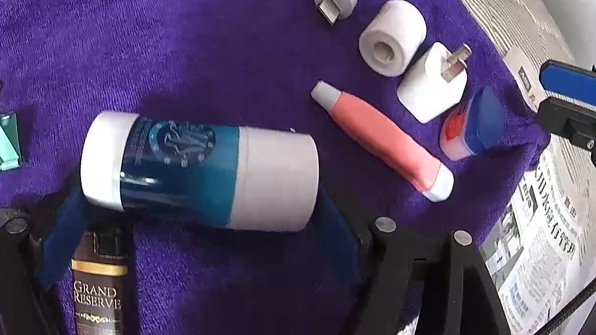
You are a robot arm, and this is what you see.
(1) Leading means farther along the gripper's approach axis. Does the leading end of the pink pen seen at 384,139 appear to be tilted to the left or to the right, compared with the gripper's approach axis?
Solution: left
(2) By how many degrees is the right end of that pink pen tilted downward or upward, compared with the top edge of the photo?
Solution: 38 deg down
